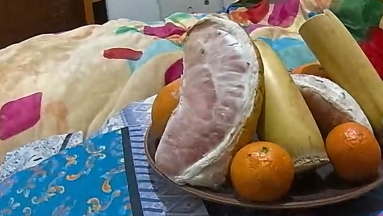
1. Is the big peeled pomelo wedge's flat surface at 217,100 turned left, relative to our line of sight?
yes
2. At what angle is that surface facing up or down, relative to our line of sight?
26 deg up
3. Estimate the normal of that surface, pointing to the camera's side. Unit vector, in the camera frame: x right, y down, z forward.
[-0.39, -0.39, -0.83]
